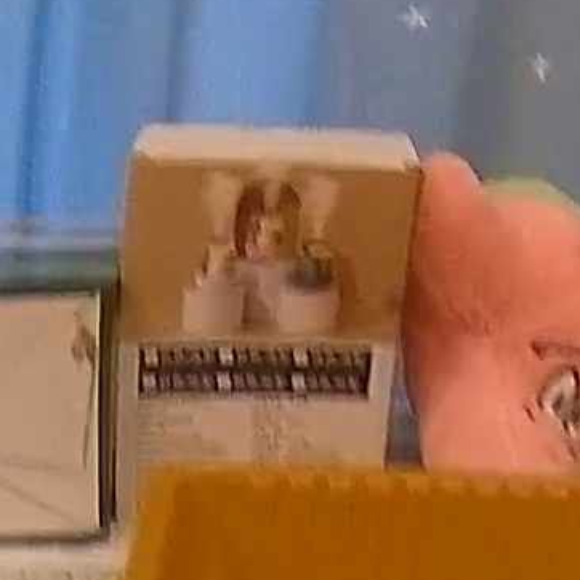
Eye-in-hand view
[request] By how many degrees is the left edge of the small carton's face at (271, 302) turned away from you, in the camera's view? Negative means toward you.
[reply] -1
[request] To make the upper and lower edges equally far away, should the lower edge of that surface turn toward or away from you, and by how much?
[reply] turn it 13 degrees toward me
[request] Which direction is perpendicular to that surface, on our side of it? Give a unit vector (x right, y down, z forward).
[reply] [0.03, 0.21, -0.98]
